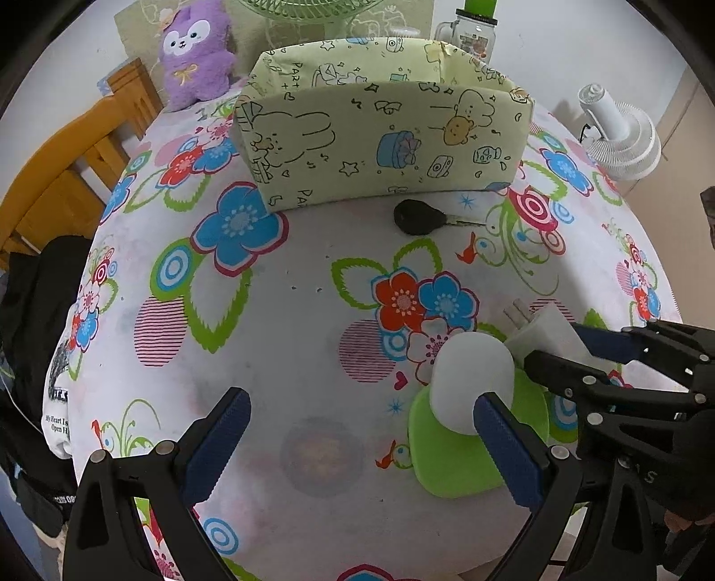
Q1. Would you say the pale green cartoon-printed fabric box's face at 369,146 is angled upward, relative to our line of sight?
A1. No.

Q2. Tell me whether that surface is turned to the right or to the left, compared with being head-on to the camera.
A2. Right.

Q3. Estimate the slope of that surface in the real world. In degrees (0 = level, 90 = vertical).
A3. 89°.

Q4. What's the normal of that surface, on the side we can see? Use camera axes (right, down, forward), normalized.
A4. x=0.16, y=0.89, z=-0.43

